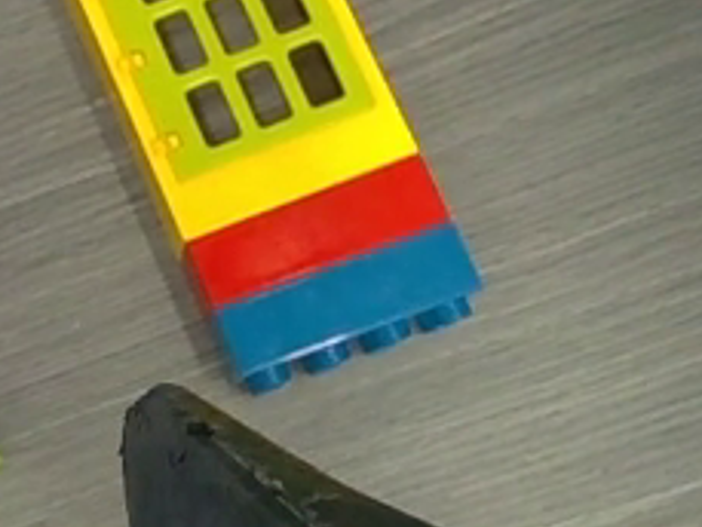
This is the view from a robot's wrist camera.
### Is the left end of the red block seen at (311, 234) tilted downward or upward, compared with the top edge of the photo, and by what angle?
20° downward

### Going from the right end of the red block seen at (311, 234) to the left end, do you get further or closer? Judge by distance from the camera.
closer

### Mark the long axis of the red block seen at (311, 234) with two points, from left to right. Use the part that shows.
(192, 278) and (437, 187)

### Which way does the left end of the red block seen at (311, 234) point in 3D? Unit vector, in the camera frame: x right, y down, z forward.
[-0.91, 0.36, -0.21]

